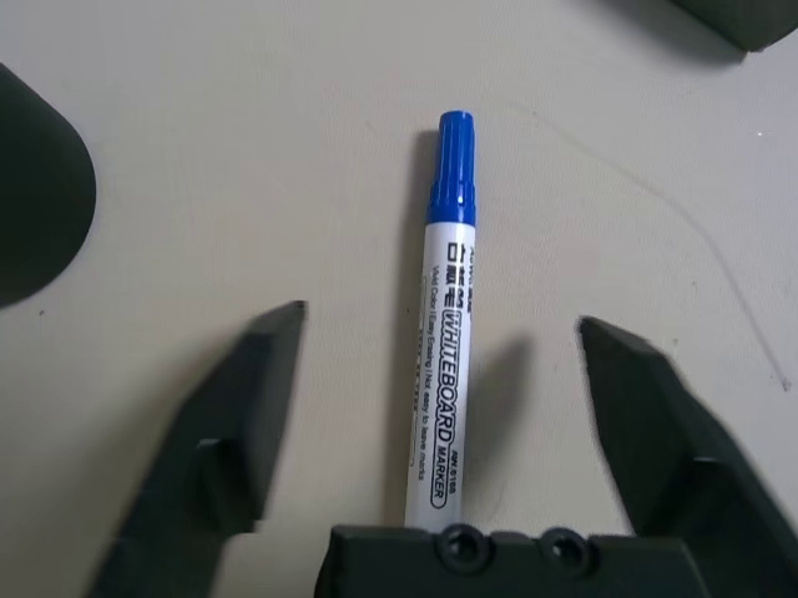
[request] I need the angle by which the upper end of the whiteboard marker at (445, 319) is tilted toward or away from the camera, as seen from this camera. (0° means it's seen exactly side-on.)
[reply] away by 7°
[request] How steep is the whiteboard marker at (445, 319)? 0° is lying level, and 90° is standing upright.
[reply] 3°
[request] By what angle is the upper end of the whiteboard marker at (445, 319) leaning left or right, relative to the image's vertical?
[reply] right by 4°
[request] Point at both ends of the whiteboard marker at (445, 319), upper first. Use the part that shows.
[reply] (458, 111) and (432, 531)
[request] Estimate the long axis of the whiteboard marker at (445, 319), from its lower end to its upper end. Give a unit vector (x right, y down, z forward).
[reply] (0.07, -0.99, 0.14)
